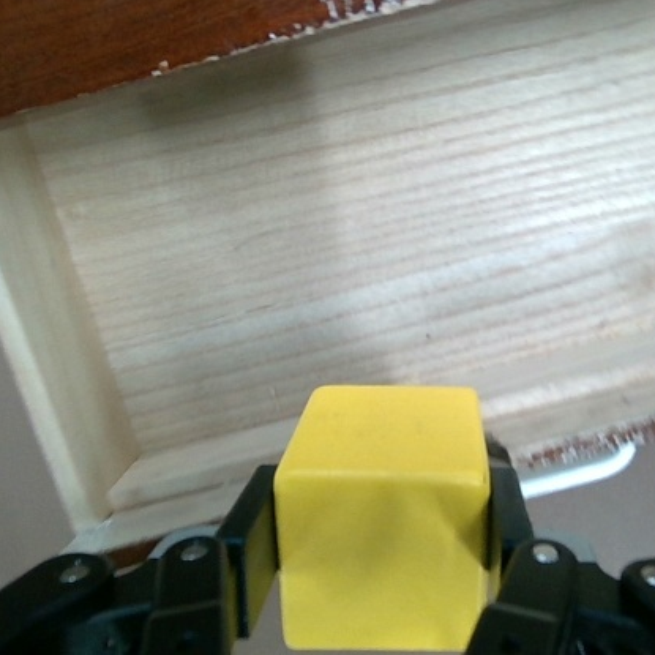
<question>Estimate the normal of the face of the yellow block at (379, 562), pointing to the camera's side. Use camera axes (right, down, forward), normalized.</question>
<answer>[-0.19, 0.26, -0.95]</answer>
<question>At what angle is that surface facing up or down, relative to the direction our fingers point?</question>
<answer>4° down</answer>
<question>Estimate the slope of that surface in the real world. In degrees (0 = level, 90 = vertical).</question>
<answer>5°</answer>
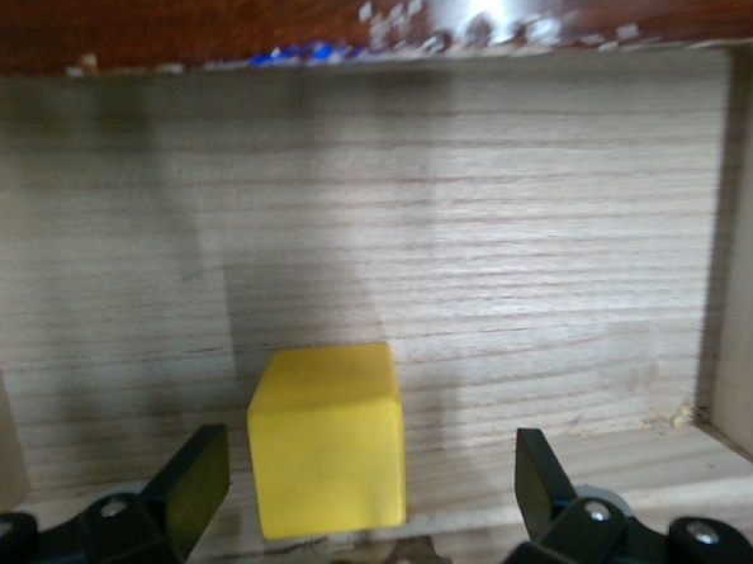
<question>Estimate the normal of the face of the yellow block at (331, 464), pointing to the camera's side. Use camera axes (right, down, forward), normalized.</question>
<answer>[0.04, 0.18, -0.98]</answer>
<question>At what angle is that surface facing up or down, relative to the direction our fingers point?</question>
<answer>2° down</answer>
